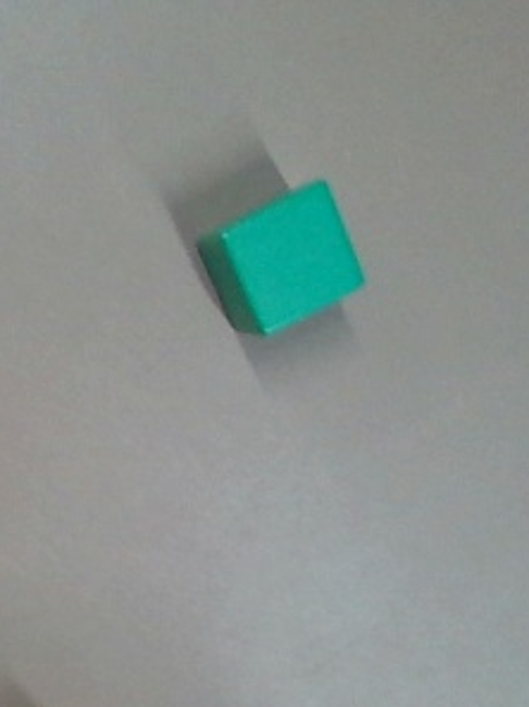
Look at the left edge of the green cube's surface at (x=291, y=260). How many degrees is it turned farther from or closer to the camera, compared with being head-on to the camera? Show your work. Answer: Normal (right, down, forward): (0.33, 0.11, -0.94)
Result: Closer by 21°
